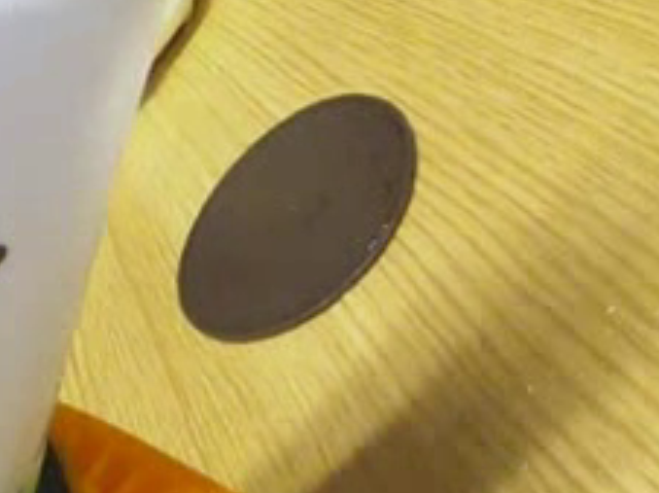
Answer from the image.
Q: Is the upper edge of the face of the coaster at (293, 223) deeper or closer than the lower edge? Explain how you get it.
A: Normal (right, down, forward): x=-0.59, y=-0.45, z=-0.67
Result: Deeper.
